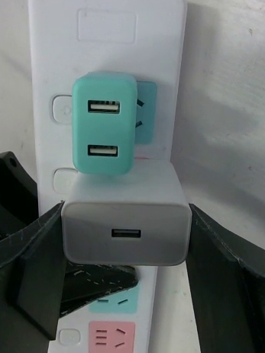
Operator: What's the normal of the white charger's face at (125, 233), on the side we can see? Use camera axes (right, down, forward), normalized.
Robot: (0.00, 0.28, -0.96)
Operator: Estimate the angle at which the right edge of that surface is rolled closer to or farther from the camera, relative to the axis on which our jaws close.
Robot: Closer by 1°
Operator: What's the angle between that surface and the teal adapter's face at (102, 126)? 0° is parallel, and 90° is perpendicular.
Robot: 3°
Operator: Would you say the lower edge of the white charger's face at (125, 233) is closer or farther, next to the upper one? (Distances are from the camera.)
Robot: Farther
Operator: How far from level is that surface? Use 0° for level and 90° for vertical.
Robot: 44°
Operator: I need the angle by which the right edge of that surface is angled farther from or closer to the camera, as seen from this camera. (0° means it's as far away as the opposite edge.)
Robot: Closer by 2°
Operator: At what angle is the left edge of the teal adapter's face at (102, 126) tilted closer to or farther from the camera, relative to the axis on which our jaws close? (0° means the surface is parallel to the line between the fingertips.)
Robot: Closer by 1°
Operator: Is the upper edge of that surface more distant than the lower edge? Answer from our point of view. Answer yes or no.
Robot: No
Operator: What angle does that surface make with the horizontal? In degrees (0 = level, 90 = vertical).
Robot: 45°
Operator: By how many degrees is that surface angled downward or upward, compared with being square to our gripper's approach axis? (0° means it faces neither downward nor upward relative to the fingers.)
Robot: Up by 31°
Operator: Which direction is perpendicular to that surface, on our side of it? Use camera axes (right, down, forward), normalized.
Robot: (0.02, 0.33, -0.94)
